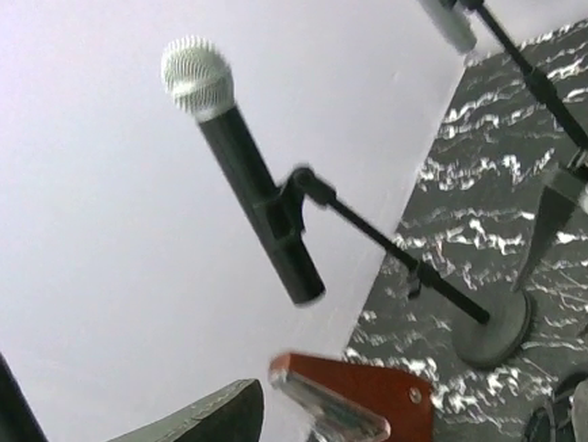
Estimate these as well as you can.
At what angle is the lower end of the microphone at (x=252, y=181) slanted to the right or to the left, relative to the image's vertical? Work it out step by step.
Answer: Ends: lower (x=315, y=299); upper (x=176, y=41)
Result: right by 28°
